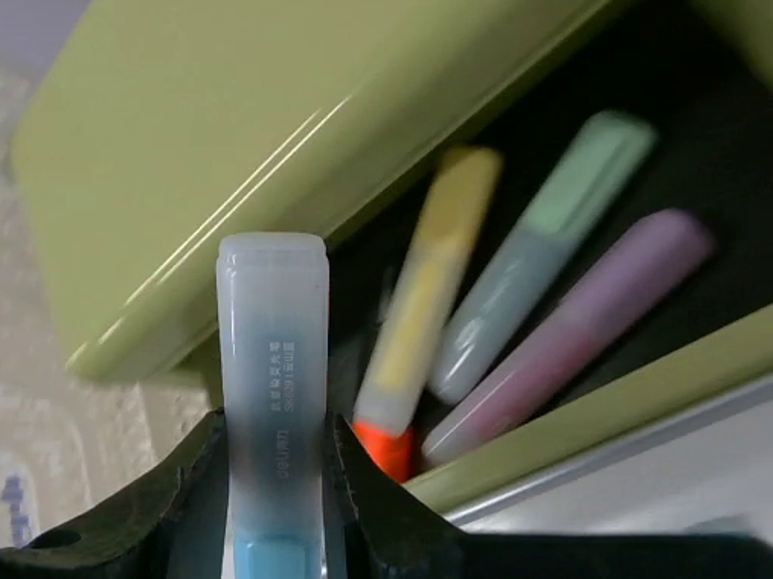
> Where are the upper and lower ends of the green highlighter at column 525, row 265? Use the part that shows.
column 633, row 116 and column 432, row 393
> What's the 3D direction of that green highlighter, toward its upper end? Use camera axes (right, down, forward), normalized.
[0.52, -0.82, -0.23]
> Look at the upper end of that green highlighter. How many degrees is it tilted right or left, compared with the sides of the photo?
Right by 36°.
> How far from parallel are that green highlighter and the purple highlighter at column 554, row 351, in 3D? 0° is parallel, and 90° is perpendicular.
10°.
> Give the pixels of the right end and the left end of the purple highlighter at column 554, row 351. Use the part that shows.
column 697, row 220 and column 430, row 464
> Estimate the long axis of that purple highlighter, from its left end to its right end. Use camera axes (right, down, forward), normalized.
[0.66, -0.73, -0.18]
